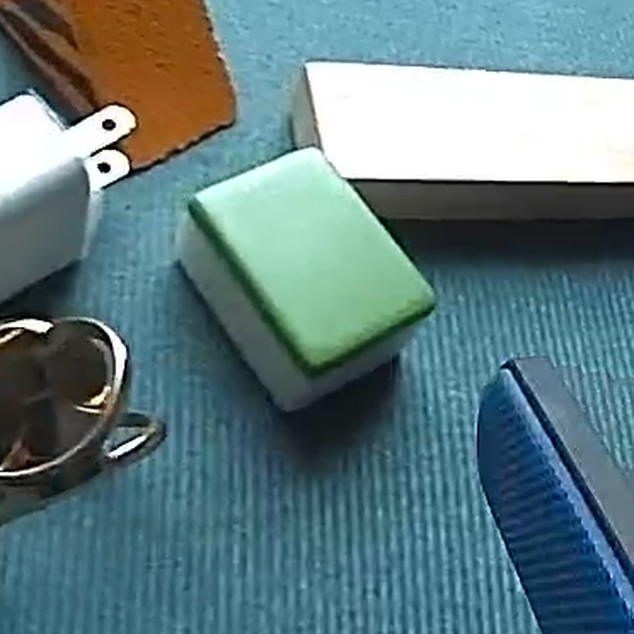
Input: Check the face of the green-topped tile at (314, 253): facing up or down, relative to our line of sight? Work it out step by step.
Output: Normal (right, down, forward): [0.26, -0.46, -0.85]
Result: Up
